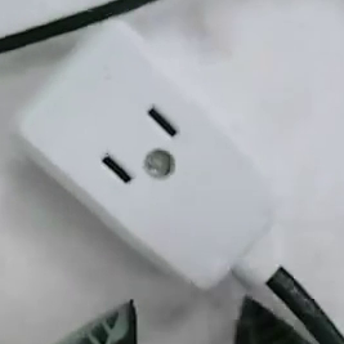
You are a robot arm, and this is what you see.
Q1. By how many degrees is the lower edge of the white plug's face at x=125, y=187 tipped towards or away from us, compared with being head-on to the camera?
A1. towards by 2 degrees

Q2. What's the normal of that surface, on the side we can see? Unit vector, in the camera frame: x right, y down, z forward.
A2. x=0.09, y=-0.05, z=-0.99

